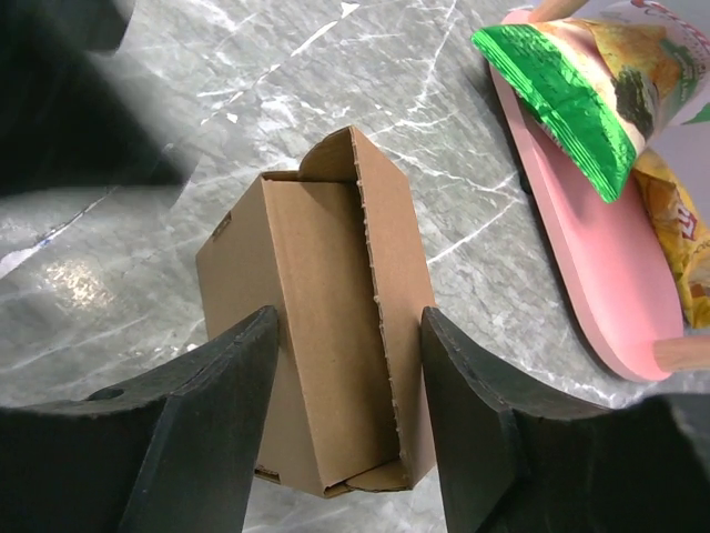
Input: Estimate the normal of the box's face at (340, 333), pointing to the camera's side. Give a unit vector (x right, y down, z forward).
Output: (0.51, -0.26, -0.82)
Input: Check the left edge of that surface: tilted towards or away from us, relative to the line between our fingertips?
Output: towards us
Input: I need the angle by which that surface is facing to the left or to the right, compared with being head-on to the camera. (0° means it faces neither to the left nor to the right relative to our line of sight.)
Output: 29° to the right
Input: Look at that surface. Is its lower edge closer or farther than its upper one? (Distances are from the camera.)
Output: closer
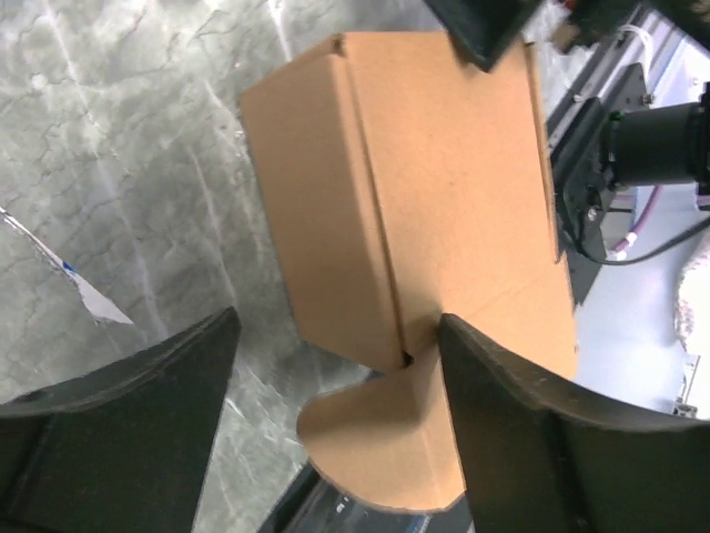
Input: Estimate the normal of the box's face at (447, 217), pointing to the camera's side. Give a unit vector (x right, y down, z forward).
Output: (0.61, 0.04, -0.79)
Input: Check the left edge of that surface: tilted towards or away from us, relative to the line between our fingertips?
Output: towards us
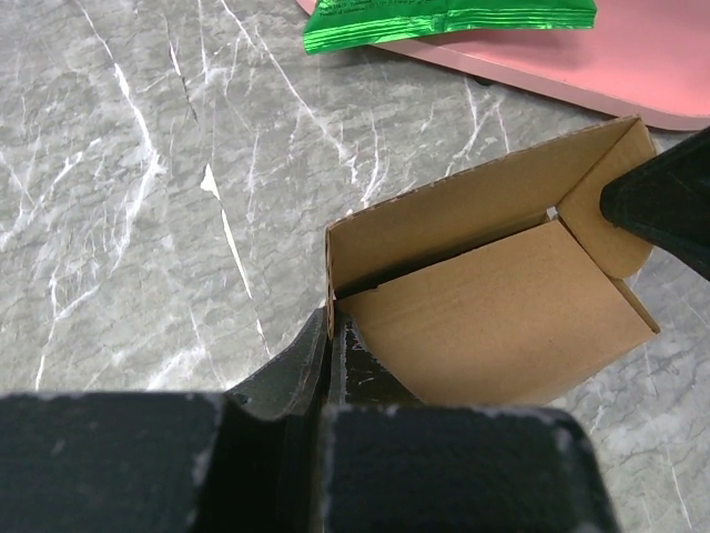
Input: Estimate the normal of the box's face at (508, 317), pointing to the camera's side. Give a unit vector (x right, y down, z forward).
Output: (0.02, -0.43, -0.90)
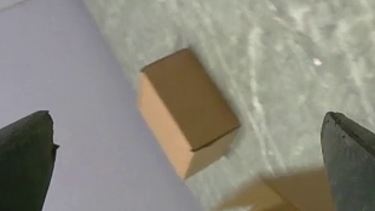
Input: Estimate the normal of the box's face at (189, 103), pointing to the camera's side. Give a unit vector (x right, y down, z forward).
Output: (0.09, -0.40, -0.91)
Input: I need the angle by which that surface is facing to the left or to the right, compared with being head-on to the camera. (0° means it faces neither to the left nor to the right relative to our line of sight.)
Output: 6° to the right
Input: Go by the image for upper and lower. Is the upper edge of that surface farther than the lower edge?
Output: yes
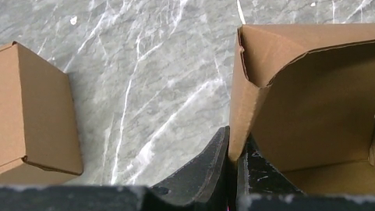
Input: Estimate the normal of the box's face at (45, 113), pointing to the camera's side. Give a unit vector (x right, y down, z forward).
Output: (0.89, -0.41, -0.19)
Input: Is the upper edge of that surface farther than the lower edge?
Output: yes
